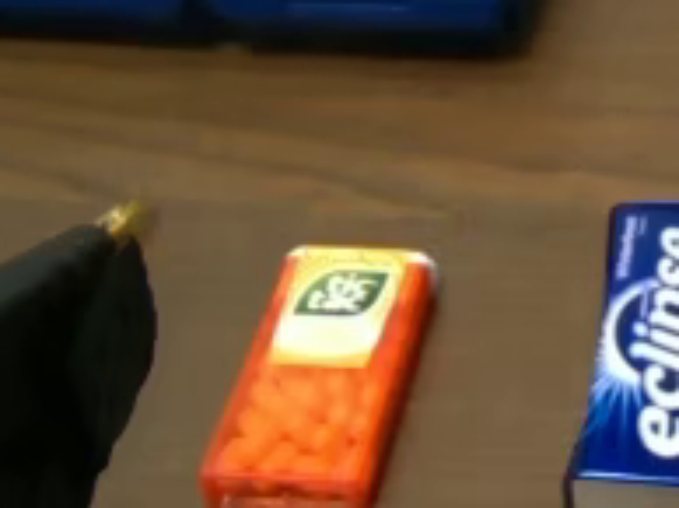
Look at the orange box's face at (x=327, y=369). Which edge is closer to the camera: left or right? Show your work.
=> Normal (right, down, forward): (-0.16, -0.68, -0.72)
Result: The right edge.
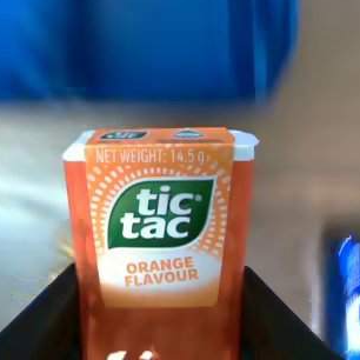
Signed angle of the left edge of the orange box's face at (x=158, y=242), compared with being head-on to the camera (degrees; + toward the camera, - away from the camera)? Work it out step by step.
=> Normal (right, down, forward): (0.08, 0.28, -0.96)
Result: 1
